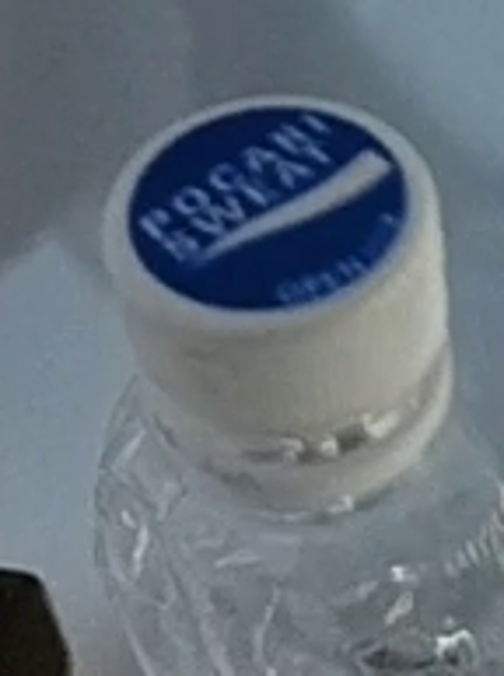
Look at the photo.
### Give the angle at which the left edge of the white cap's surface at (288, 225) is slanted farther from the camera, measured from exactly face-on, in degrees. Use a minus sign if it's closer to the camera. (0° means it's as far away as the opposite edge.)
9

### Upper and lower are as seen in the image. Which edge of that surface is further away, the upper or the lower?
the upper edge

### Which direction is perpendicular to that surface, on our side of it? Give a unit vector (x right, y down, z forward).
(-0.16, -0.50, -0.85)

